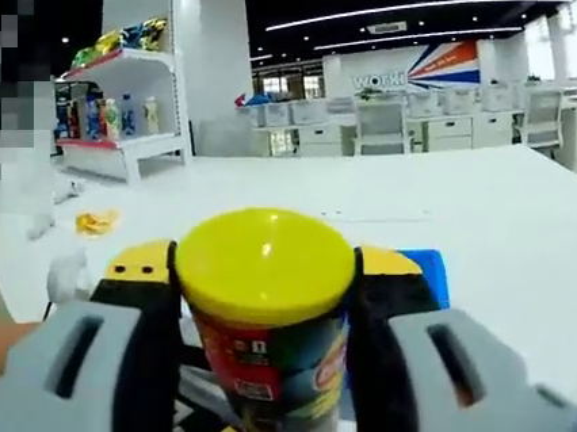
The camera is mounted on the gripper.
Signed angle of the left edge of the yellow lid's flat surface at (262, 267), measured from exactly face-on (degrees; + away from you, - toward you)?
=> -2
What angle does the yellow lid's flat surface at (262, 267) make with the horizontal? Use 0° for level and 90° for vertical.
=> 18 degrees.
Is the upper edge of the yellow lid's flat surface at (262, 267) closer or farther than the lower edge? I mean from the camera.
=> Farther.
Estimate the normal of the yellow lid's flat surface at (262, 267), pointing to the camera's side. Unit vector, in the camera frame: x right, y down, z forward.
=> (0.07, -0.78, -0.63)
